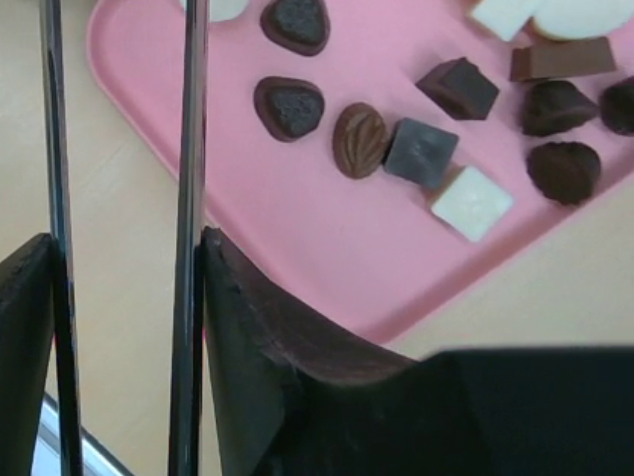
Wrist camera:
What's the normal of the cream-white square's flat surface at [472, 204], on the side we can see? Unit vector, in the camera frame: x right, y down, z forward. (0.17, 0.26, -0.95)
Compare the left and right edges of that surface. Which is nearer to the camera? Left.
